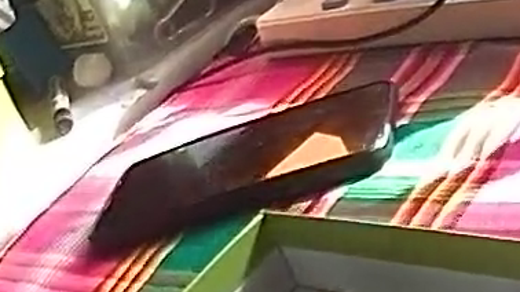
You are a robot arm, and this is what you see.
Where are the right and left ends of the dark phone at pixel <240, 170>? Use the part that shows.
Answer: <404, 118> and <80, 230>
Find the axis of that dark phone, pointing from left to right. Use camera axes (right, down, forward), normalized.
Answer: [0.90, -0.29, -0.32]
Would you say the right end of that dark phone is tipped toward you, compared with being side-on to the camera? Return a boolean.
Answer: true
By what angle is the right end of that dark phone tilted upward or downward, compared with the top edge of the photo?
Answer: 19° up
